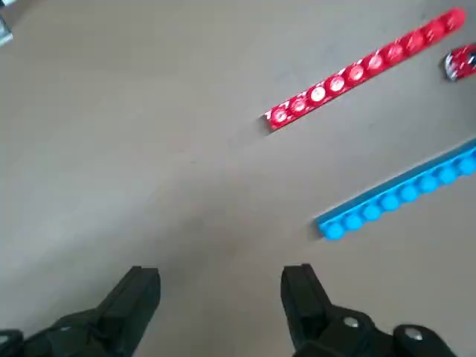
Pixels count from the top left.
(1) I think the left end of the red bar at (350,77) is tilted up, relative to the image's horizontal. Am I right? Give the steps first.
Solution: Ends: left (267,123); right (465,13)
Result: No.
